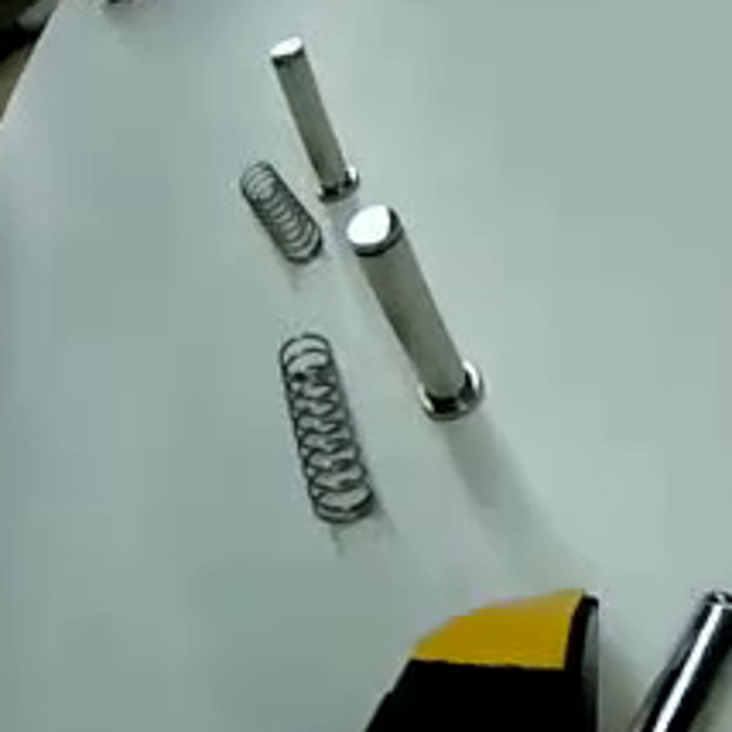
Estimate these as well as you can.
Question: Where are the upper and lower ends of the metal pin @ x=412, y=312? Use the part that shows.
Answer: x=366, y=209 and x=464, y=413

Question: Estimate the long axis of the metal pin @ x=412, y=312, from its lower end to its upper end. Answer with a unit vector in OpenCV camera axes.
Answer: x=-0.37, y=-0.59, z=-0.72

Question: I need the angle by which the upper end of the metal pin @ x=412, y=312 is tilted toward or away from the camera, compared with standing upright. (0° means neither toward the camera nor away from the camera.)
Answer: 0°

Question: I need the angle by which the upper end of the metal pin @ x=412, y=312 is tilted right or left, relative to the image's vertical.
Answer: left by 26°

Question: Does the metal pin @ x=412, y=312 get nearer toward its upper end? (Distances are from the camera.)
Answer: yes

